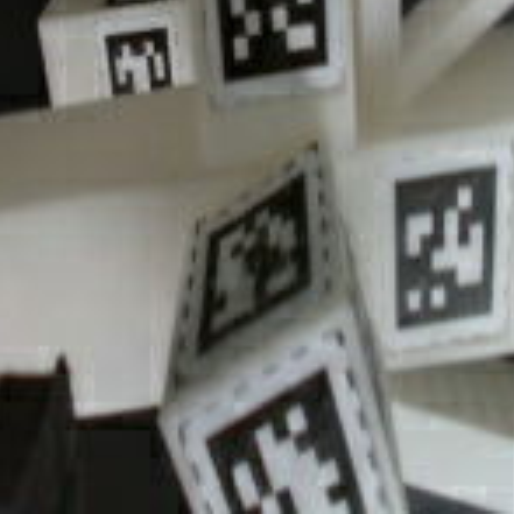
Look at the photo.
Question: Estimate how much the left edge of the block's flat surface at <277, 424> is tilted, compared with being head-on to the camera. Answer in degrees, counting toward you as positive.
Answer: 0

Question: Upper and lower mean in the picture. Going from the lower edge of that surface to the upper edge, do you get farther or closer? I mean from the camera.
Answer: closer

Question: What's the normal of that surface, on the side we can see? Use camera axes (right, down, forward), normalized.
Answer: (-0.03, 0.54, -0.84)

